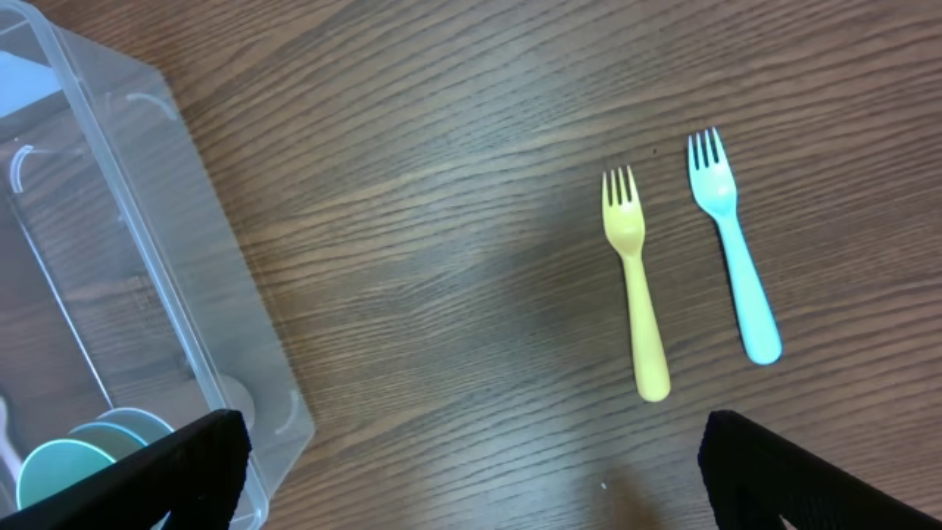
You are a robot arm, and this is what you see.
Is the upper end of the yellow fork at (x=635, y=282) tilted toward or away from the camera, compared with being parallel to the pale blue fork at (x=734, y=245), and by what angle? away by 2°
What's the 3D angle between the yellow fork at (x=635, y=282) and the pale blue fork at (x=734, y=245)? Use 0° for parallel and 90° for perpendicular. 7°
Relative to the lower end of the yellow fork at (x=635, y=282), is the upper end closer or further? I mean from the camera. closer
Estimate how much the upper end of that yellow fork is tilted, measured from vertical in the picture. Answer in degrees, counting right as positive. -11
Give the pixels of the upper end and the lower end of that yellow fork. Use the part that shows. (x=613, y=169) and (x=658, y=401)
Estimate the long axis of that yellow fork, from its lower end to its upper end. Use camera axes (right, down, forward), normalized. (-0.22, -0.97, -0.11)
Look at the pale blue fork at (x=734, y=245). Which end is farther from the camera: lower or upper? lower
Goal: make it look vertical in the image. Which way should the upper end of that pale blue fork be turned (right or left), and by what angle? turn it right by 17°
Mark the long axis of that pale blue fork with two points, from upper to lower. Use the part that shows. (x=698, y=132) and (x=770, y=363)
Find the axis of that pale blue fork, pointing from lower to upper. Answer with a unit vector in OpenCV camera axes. (-0.35, -0.93, -0.10)
